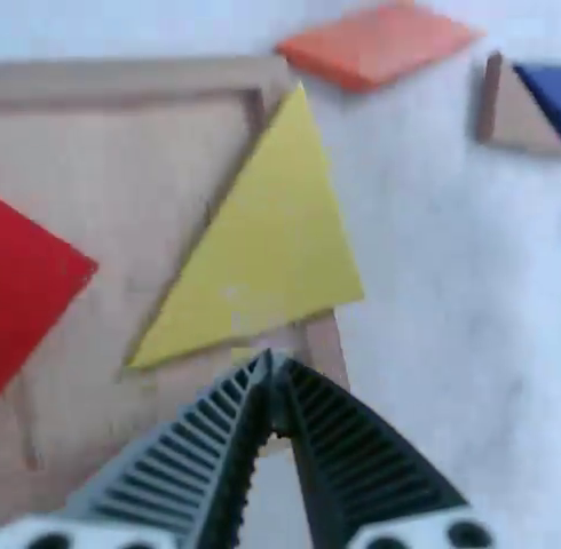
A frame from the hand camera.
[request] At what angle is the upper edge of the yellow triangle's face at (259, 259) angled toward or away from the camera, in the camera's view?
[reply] away by 5 degrees
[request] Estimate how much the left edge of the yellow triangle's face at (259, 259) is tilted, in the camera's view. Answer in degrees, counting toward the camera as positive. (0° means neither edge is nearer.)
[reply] 7
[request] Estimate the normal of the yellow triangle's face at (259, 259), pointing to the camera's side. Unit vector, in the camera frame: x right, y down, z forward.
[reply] x=0.16, y=-0.05, z=-0.99
